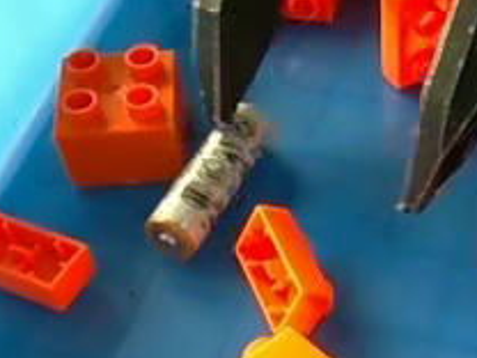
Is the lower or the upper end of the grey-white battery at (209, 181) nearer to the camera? lower
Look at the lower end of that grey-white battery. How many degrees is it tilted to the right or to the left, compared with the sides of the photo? left by 36°
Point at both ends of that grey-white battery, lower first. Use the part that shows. (161, 249) and (259, 113)
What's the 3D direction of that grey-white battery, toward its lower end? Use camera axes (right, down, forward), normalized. [-0.46, 0.63, -0.62]
